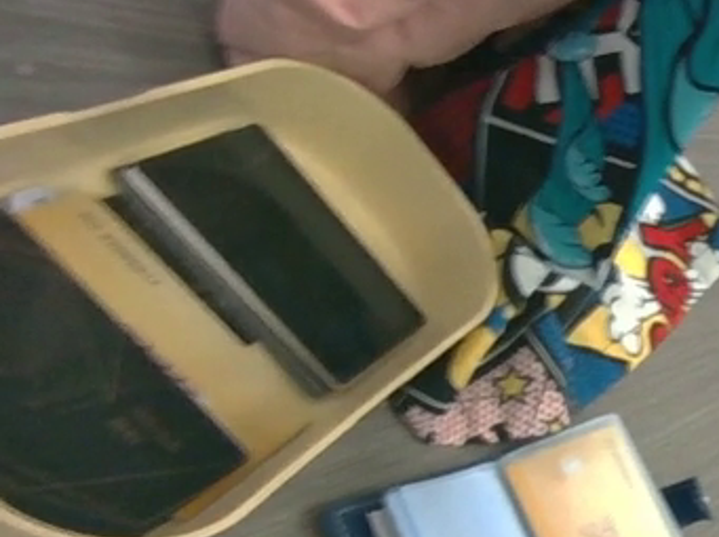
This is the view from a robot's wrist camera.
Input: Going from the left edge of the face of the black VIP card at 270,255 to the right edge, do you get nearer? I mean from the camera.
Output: no
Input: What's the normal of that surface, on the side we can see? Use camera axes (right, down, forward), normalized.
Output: x=0.57, y=-0.42, z=-0.70
